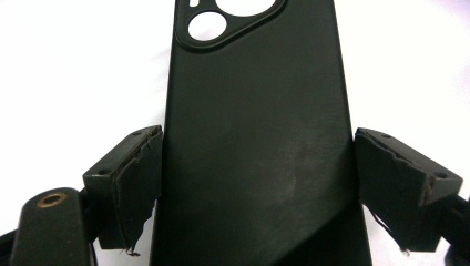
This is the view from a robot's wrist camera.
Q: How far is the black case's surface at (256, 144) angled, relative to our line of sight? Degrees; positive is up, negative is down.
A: 15
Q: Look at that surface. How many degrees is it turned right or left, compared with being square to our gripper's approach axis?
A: Left by 1°.
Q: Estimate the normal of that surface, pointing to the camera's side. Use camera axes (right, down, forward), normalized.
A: [-0.02, -0.30, -0.95]
